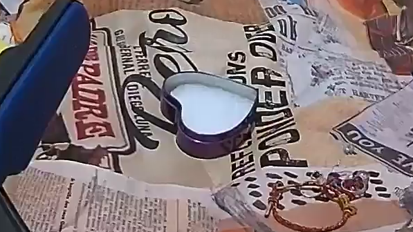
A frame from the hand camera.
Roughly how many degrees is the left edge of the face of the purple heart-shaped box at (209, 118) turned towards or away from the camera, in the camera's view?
6° towards the camera
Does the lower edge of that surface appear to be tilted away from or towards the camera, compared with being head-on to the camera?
Towards the camera
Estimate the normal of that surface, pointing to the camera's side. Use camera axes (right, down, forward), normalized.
(0.07, -0.72, -0.69)
